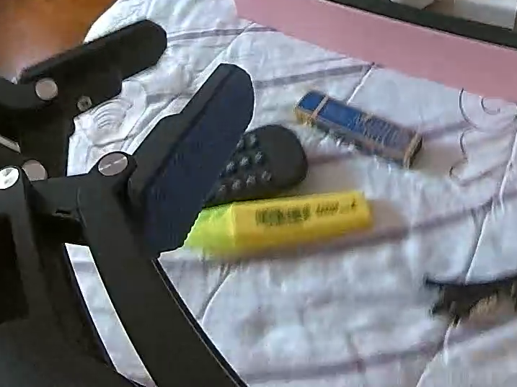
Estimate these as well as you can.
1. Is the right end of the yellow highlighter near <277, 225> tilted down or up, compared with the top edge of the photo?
up
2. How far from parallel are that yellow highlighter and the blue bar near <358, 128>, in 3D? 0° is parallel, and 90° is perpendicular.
45 deg
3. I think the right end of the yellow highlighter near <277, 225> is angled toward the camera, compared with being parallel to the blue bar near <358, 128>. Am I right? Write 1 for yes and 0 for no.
0
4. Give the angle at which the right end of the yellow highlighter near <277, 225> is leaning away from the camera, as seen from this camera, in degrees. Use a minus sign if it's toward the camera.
-7
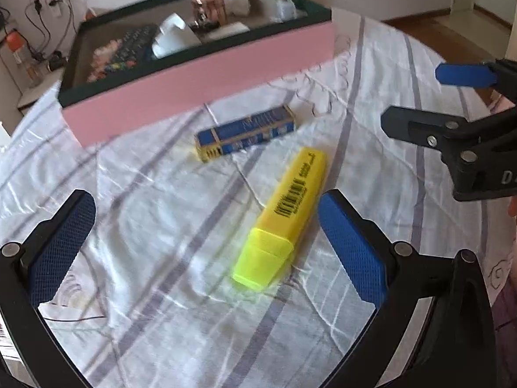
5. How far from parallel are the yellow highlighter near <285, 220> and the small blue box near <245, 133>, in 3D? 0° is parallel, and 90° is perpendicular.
43 deg
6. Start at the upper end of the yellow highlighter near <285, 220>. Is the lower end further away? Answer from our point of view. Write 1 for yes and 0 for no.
0
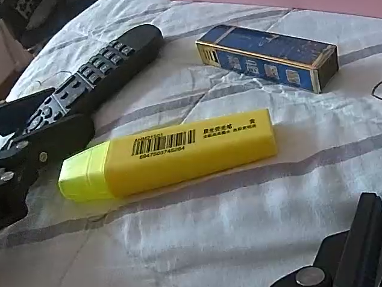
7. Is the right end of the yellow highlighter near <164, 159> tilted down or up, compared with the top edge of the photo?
up
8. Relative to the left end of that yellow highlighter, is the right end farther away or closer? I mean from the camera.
closer
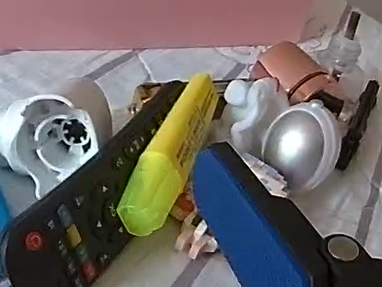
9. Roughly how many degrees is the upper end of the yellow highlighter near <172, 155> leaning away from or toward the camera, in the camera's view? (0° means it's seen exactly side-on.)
45 deg away
